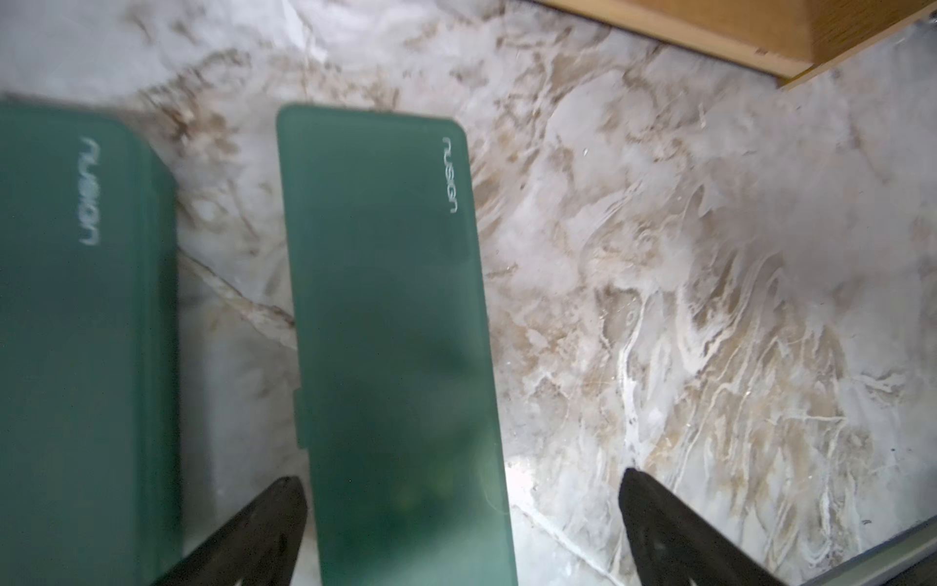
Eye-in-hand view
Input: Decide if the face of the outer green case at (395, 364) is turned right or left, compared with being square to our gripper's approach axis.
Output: Right
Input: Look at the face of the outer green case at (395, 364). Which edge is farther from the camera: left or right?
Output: Right
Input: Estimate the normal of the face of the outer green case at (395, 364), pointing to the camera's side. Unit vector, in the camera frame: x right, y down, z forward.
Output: (0.40, -0.11, -0.91)
